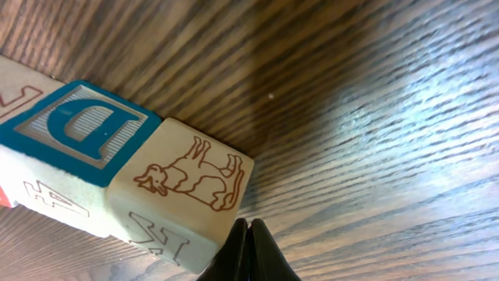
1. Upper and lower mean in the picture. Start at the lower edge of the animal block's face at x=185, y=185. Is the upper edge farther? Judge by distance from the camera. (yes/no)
Yes
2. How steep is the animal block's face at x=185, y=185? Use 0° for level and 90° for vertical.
82°
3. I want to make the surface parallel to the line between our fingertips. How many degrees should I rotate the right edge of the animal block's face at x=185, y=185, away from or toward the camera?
Turn it 19° toward the camera
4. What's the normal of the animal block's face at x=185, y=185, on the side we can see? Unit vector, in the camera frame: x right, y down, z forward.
x=0.33, y=-0.56, z=-0.76
